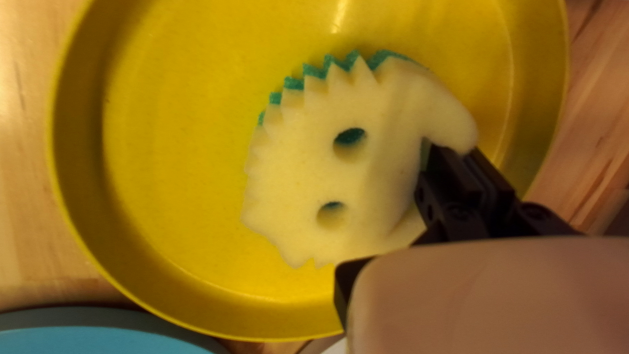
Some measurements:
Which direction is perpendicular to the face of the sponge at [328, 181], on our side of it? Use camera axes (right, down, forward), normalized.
x=0.09, y=0.44, z=-0.89
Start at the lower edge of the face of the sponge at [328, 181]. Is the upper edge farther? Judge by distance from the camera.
no
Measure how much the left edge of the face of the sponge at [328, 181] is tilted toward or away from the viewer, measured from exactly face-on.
8 degrees toward the viewer
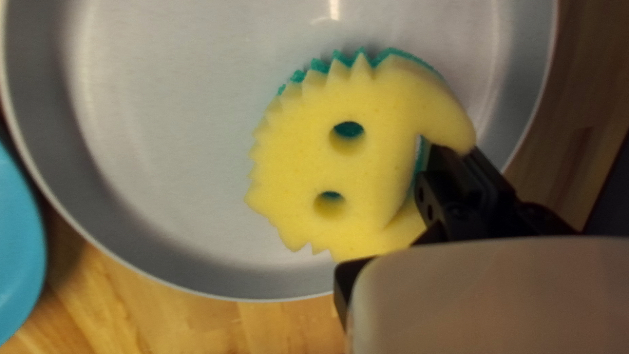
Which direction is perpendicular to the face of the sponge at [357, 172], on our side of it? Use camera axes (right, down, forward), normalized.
x=-0.07, y=0.45, z=-0.89
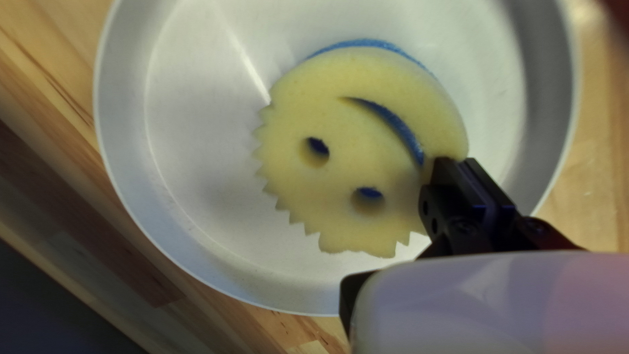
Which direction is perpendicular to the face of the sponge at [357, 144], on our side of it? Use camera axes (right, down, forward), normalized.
x=-0.32, y=0.48, z=-0.81
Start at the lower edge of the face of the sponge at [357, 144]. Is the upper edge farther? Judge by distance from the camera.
no
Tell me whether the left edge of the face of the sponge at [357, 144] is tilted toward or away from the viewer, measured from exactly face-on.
away from the viewer
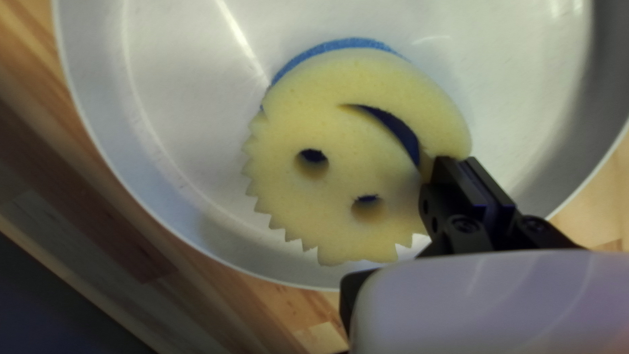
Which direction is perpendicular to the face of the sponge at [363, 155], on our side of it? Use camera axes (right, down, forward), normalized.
x=-0.14, y=0.50, z=-0.85
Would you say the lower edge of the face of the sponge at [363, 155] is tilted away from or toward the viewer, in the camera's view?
away from the viewer
